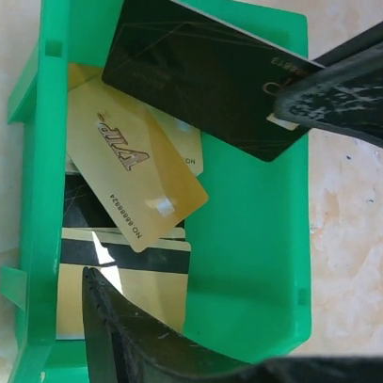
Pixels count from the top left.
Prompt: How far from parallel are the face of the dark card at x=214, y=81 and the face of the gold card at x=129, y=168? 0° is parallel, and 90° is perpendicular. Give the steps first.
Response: Normal (right, down, forward): (-0.34, 0.80, -0.50)
Other normal: (0.51, -0.22, -0.83)
Result: 86°

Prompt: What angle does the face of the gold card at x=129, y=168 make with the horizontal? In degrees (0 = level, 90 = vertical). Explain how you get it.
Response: Normal (right, down, forward): (0.51, -0.22, -0.83)
Up: (0.56, -0.13, -0.82)
Result: 6°

